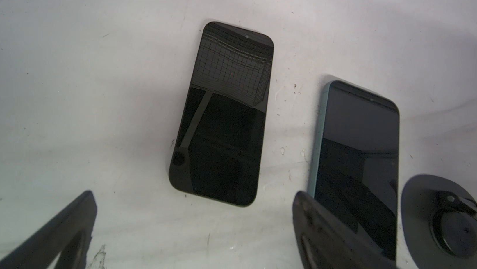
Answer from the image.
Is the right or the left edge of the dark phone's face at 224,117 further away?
The right edge
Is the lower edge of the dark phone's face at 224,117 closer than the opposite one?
Yes
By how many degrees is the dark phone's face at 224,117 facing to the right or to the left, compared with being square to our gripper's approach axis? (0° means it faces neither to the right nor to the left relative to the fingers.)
7° to the right
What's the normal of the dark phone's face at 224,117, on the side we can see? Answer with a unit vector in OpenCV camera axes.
x=0.29, y=-0.11, z=-0.95
